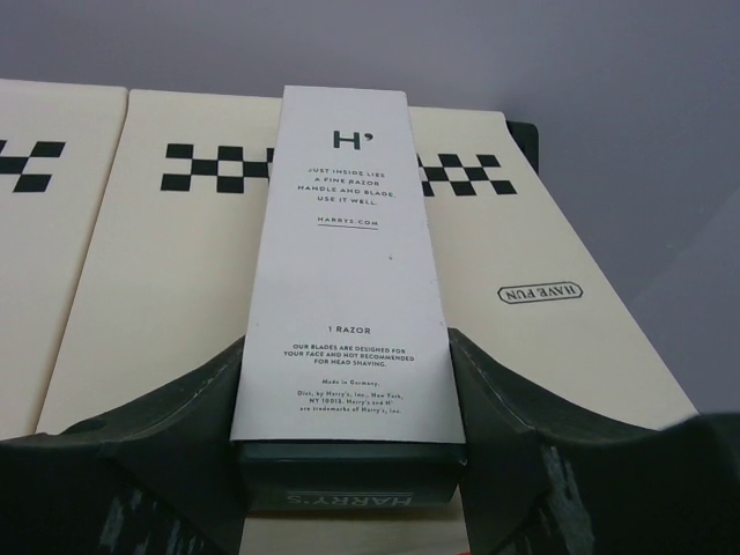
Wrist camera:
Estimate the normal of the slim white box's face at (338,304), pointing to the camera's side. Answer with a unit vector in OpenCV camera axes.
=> (0.13, -0.65, -0.75)
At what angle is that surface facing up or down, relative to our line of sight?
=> 37 degrees up
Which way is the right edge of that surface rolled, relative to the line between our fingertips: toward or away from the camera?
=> away
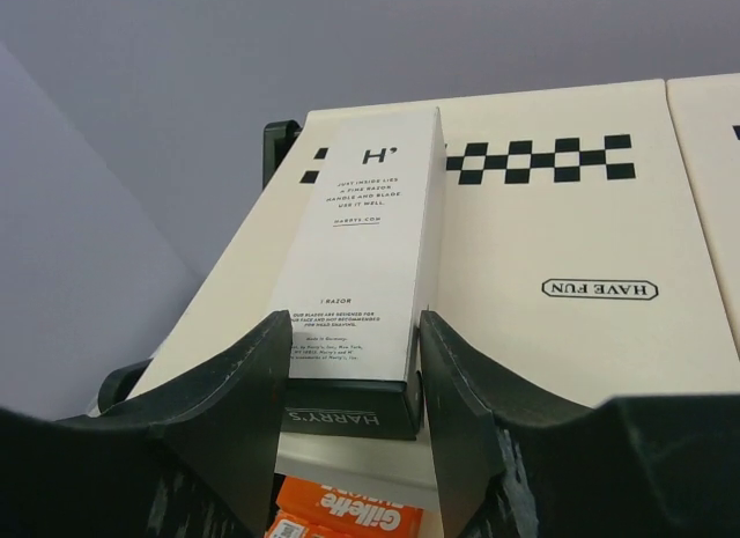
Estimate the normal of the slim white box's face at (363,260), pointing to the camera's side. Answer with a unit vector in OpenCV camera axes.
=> (-0.25, -0.66, -0.71)
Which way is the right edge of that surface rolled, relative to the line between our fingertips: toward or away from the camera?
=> toward
